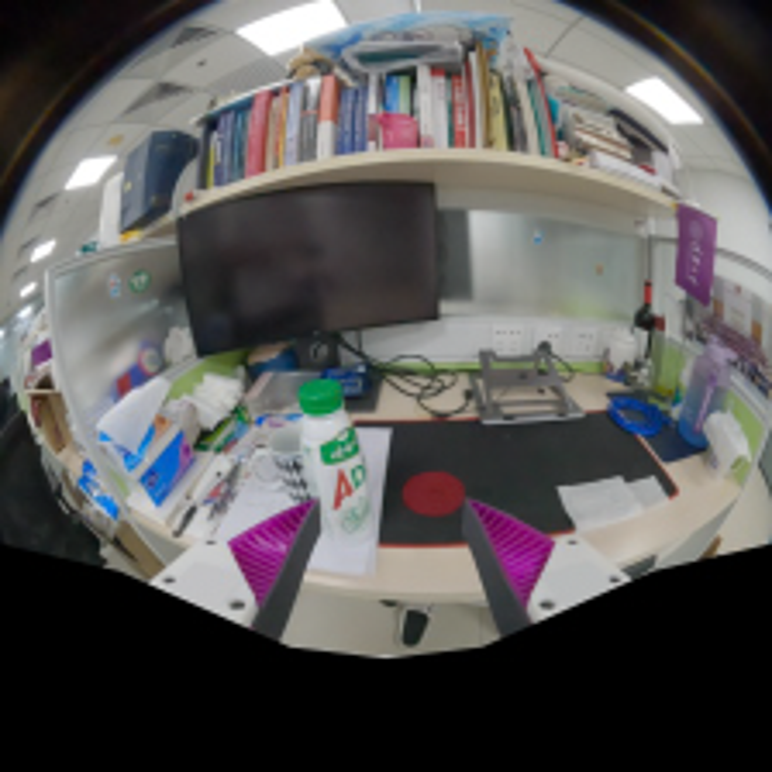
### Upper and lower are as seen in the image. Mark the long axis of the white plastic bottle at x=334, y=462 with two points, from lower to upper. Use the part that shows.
x=355, y=543 and x=317, y=380

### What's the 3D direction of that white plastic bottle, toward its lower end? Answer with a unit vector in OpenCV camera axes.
(0.11, 0.94, 0.34)

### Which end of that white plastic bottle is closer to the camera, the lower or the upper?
upper

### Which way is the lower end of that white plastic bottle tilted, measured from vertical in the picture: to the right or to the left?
right

